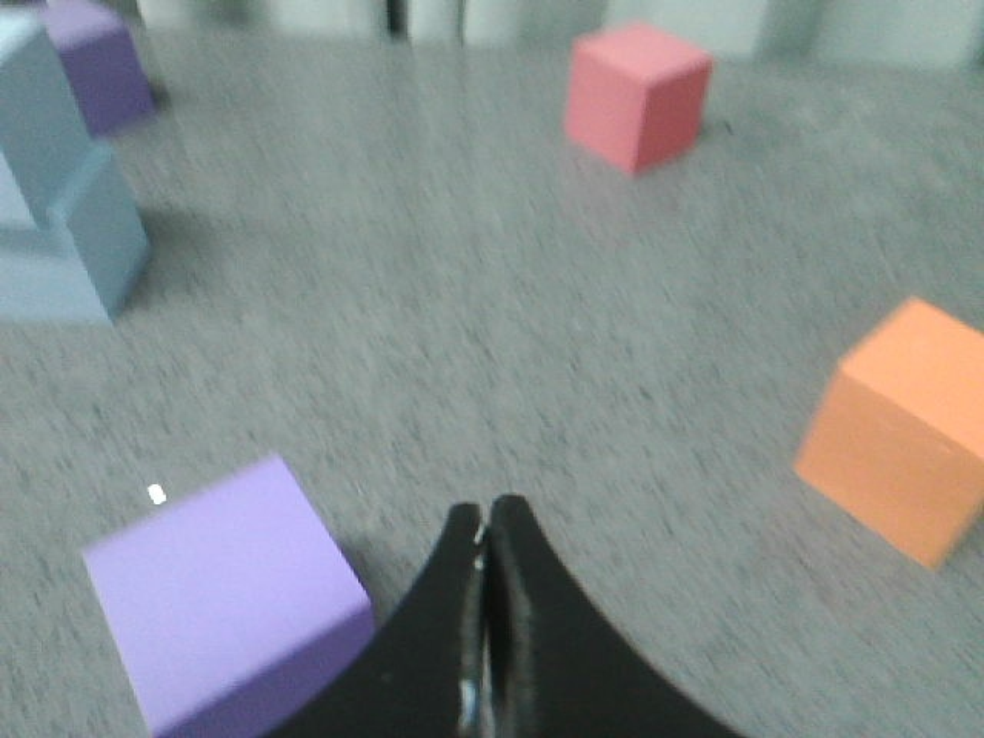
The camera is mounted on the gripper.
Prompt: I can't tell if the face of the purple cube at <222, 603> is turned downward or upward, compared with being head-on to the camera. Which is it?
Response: upward

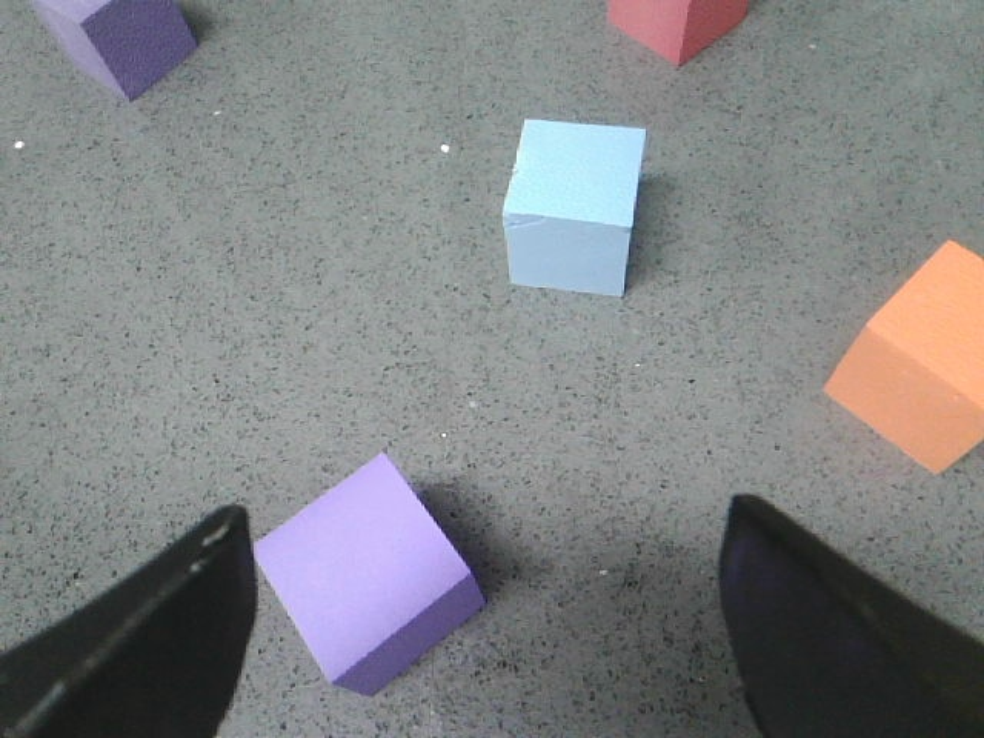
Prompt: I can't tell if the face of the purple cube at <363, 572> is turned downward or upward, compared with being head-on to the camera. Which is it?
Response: upward

